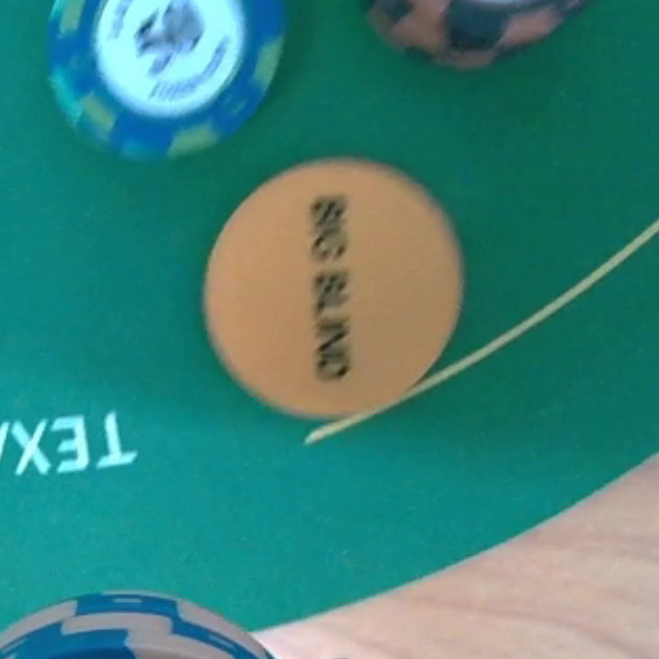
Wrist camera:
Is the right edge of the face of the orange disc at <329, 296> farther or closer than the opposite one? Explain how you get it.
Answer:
Normal (right, down, forward): (0.15, 0.04, -0.99)
Result: Farther
